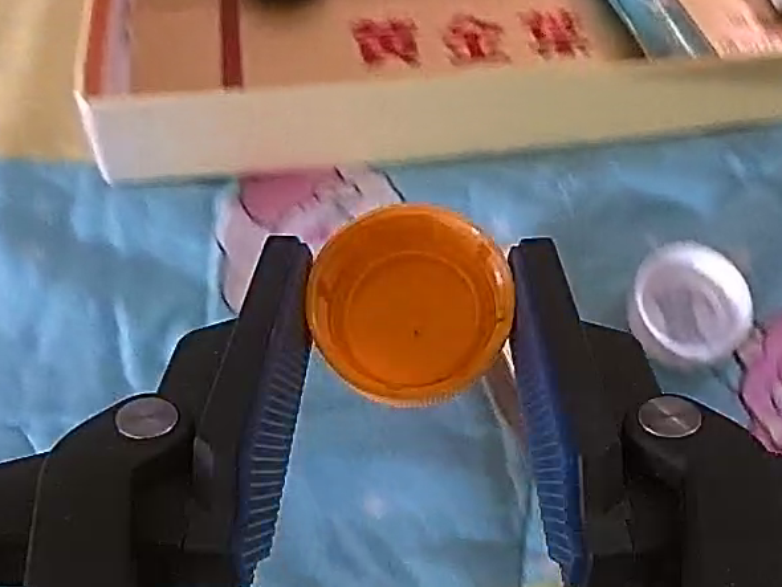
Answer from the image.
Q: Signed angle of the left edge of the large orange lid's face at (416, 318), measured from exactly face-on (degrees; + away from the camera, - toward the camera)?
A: -2
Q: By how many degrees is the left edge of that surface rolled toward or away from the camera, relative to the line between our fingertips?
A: 1° toward
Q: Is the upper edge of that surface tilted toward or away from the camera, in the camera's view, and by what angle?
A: 5° away
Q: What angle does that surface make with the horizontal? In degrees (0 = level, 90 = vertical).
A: 22°
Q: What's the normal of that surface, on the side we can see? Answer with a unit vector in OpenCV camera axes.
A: x=0.01, y=-0.11, z=-0.99
